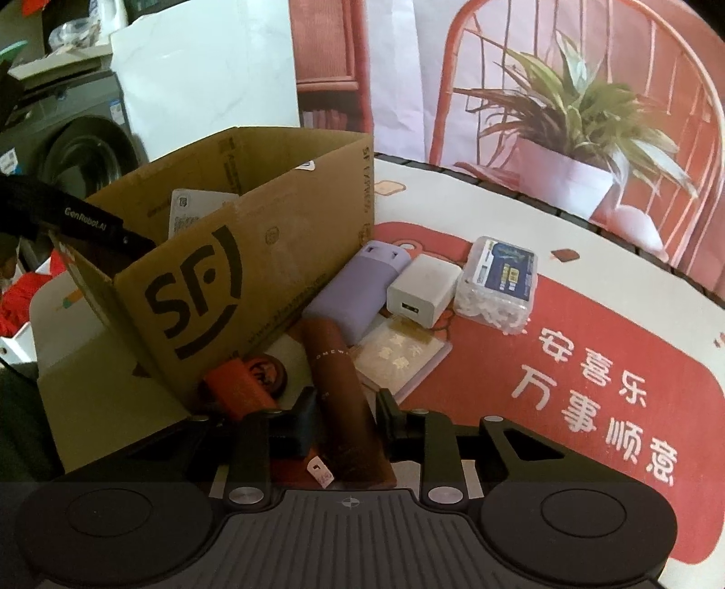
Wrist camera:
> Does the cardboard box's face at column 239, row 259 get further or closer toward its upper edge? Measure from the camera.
Closer
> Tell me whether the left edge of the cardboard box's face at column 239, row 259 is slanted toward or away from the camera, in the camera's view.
Toward
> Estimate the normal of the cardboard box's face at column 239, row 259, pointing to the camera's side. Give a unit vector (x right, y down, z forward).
(0.87, 0.31, -0.39)
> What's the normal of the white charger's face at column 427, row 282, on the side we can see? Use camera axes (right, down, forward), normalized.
(-0.01, -0.73, -0.68)
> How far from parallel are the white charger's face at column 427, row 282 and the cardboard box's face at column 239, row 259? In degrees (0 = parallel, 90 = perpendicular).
88°
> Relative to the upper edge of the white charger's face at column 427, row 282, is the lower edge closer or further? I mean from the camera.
Closer
